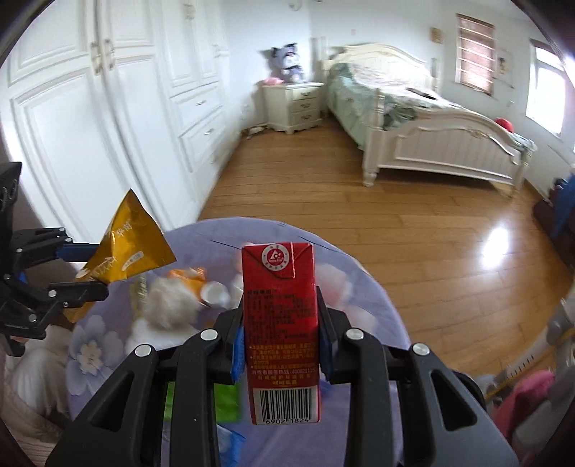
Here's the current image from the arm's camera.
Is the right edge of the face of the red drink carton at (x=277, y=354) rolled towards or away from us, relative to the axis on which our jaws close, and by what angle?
3° towards us
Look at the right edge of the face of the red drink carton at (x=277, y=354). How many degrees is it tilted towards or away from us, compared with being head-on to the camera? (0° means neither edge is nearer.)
4° towards us
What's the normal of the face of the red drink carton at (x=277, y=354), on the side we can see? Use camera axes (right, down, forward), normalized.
(-0.02, -0.24, -0.97)
